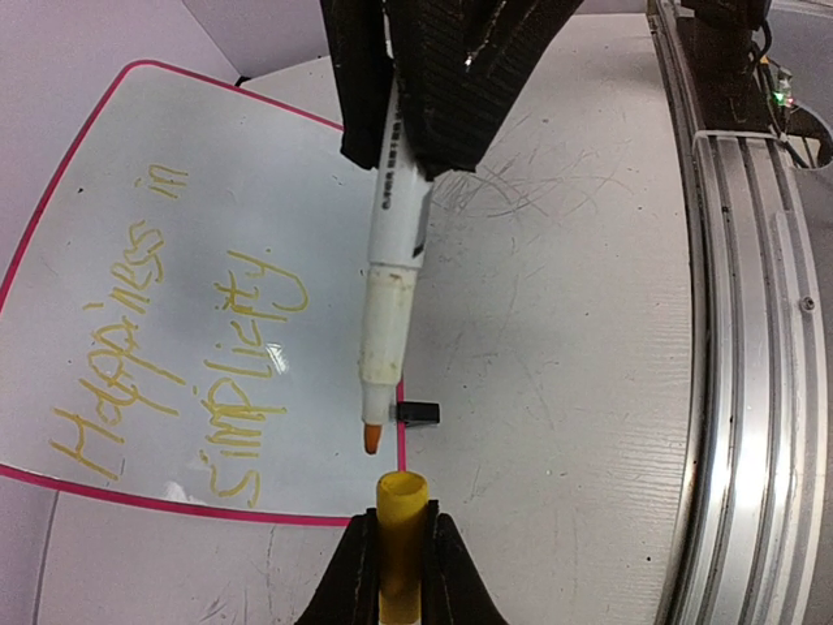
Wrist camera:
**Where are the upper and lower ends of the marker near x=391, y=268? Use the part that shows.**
x=407, y=82 and x=377, y=454

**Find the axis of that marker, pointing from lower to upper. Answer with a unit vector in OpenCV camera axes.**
x=0.09, y=-0.98, z=-0.18

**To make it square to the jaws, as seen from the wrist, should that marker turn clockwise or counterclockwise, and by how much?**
Turn it counterclockwise by 5°.

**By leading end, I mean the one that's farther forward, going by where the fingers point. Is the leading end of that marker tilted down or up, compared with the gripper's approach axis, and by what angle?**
Up by 74°.

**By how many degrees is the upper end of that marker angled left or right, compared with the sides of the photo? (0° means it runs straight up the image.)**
Right by 5°.

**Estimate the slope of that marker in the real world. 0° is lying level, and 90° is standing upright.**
32°.

